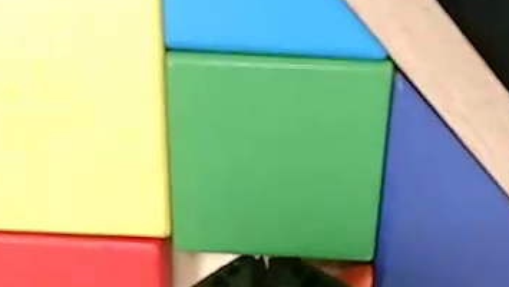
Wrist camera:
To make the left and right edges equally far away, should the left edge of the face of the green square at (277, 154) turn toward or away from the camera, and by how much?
Turn it toward the camera by 3 degrees.
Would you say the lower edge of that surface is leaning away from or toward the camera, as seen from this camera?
Away from the camera.
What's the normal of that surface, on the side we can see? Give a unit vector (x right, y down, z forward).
[-0.08, 0.35, -0.93]
